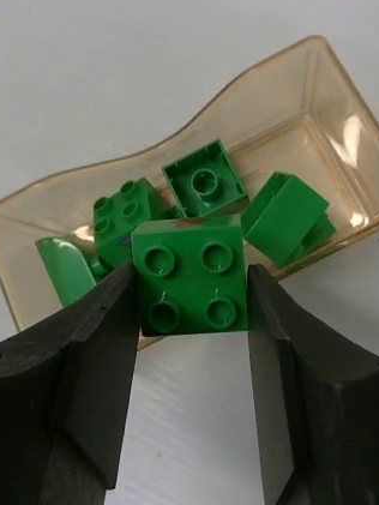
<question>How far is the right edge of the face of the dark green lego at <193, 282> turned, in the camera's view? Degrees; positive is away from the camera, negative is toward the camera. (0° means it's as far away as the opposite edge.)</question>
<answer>-3</answer>
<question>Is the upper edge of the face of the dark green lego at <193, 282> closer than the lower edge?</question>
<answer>Yep.</answer>
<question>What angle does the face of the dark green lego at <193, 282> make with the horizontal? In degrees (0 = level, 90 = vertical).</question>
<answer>14 degrees.</answer>
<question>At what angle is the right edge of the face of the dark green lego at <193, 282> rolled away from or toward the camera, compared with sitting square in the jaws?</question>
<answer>Toward by 1 degree.</answer>
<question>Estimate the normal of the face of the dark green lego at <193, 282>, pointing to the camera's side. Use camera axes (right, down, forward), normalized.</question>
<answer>x=-0.07, y=0.11, z=-0.99</answer>
